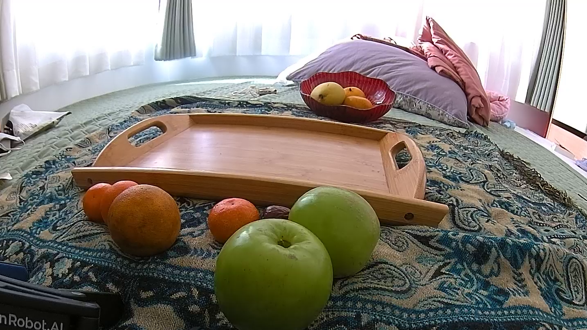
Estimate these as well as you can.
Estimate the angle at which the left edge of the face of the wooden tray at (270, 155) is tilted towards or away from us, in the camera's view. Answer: 4° towards
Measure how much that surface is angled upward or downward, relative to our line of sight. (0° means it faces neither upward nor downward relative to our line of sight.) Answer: 72° up
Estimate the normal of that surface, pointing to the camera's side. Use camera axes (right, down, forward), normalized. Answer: [0.06, -0.94, -0.34]
